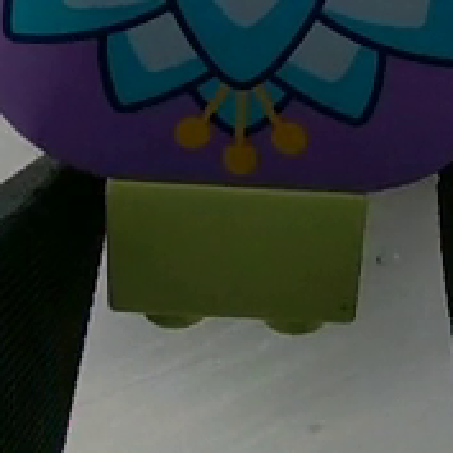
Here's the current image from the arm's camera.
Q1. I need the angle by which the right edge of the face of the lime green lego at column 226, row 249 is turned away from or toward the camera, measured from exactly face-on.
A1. toward the camera by 5°

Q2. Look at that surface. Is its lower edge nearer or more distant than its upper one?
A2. more distant

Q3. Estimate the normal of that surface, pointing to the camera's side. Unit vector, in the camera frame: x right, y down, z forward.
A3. [-0.07, 0.57, -0.82]

